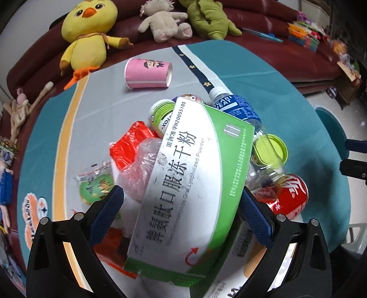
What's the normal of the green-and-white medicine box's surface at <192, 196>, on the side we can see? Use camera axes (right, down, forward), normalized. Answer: x=0.10, y=-0.19, z=-0.98
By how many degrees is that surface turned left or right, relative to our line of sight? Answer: 10 degrees right.
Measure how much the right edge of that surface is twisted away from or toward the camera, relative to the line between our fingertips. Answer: 3 degrees away.
